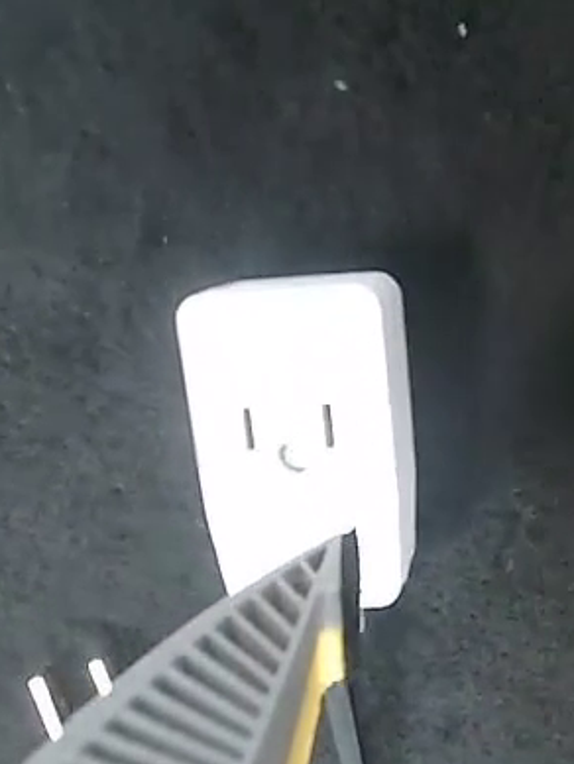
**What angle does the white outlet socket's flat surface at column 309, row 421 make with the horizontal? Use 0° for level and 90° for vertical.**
2°

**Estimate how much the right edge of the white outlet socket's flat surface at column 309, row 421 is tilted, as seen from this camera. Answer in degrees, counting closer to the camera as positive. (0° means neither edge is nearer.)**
13

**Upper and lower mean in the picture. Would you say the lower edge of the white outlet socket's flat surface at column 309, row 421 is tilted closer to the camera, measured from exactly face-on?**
no

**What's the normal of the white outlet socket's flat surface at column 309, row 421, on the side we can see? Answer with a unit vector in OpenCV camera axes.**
(-0.25, 0.22, -0.94)

